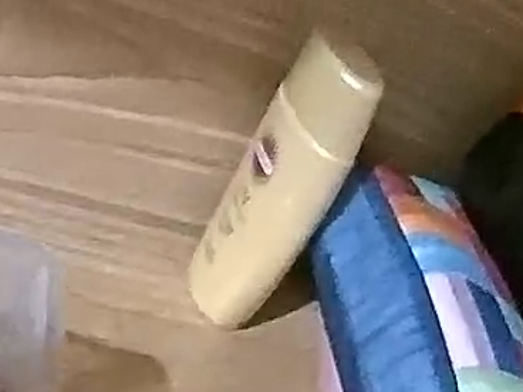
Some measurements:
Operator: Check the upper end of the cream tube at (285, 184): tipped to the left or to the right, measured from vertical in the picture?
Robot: To the right.
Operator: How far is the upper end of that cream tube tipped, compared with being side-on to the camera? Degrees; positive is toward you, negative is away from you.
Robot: 27
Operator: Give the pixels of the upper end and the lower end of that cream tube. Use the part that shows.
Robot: (352, 45) and (208, 318)
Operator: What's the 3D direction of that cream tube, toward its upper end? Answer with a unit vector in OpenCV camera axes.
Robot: (0.44, -0.76, -0.47)
